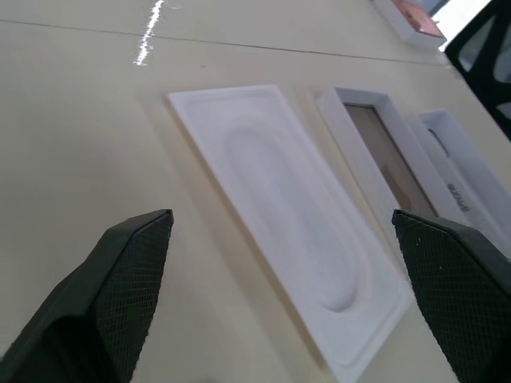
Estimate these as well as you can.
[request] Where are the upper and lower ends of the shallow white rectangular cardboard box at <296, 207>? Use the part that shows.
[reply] <208, 69> and <393, 360>
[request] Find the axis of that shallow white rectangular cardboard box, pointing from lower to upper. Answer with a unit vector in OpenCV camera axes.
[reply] (-0.52, -0.84, 0.13)
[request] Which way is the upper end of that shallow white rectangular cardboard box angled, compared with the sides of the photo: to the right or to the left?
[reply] to the left
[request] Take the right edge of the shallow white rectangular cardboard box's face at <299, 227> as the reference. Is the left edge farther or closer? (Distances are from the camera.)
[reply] closer
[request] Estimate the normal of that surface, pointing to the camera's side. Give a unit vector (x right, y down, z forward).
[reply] (0.52, -0.43, -0.74)
